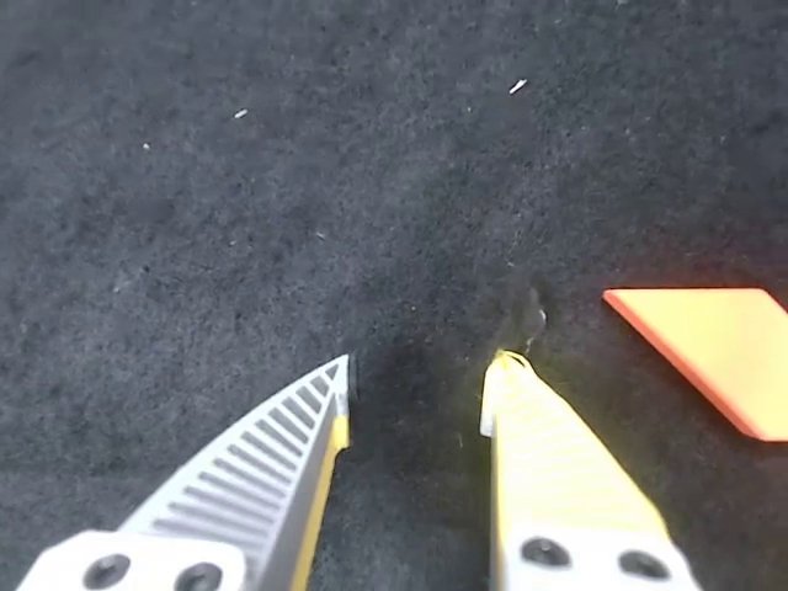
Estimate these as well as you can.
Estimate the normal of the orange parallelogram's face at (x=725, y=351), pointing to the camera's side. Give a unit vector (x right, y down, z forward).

[-0.01, -0.03, -1.00]

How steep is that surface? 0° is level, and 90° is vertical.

4°.

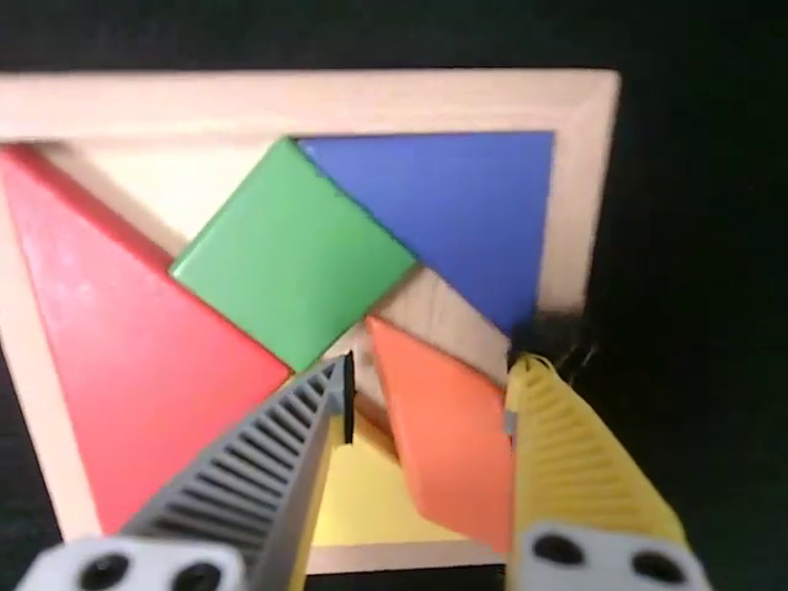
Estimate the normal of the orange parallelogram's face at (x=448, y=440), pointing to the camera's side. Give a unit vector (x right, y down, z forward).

[0.05, 0.38, -0.92]

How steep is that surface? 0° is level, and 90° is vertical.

1°.

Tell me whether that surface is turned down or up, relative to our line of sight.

Down.

